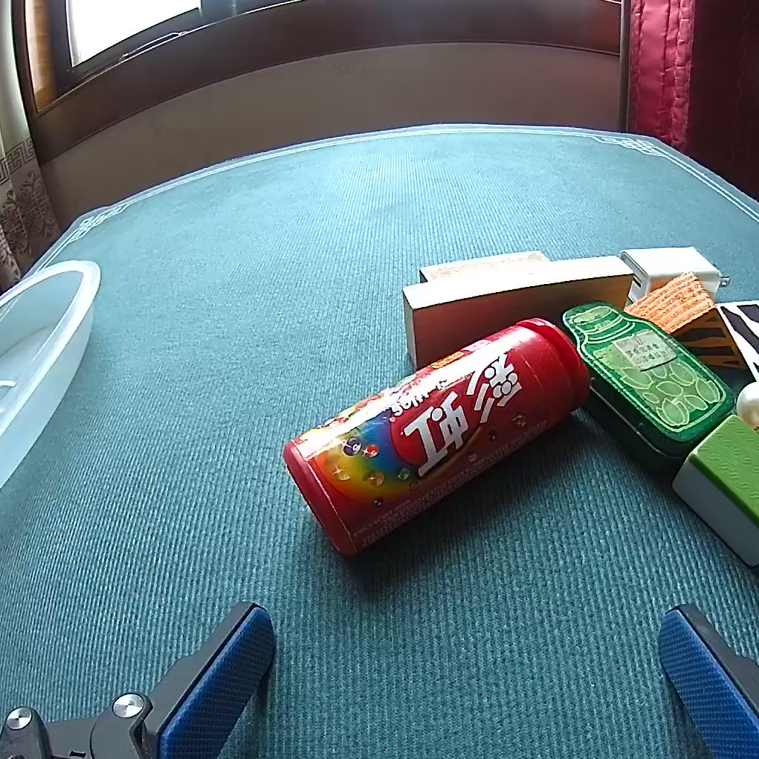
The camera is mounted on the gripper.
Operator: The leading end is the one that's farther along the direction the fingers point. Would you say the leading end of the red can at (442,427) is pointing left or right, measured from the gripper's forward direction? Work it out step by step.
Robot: Ends: right (574,347); left (312,511)
Axis, left to right (right, down, forward): x=0.83, y=-0.46, z=0.31
Fingers: x=0.17, y=-0.07, z=0.98
Result: right
